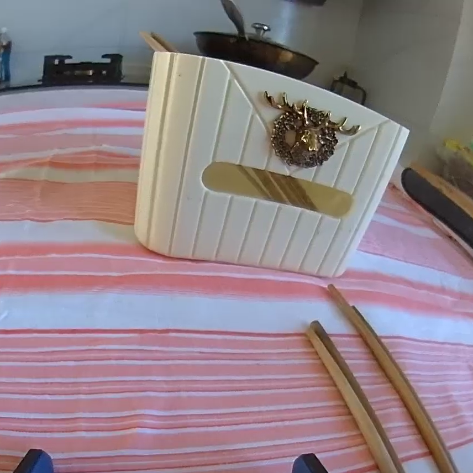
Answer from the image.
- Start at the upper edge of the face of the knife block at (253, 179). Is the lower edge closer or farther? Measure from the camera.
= Farther
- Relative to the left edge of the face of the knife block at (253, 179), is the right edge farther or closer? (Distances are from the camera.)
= Farther
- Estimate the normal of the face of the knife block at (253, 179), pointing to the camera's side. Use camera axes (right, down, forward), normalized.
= (0.18, 0.51, -0.84)
